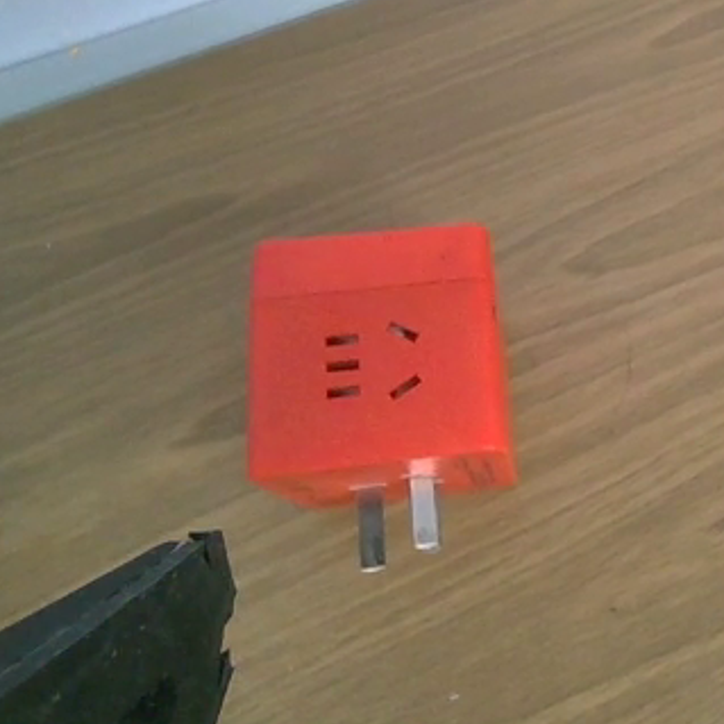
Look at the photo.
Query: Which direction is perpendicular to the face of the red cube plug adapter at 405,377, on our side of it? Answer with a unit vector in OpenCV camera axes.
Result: (-0.21, -0.26, -0.94)
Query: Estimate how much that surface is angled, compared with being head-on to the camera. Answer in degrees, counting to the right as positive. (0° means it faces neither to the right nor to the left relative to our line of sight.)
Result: -10
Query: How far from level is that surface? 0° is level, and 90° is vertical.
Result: 1°
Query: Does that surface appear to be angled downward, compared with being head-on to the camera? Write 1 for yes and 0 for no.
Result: 0
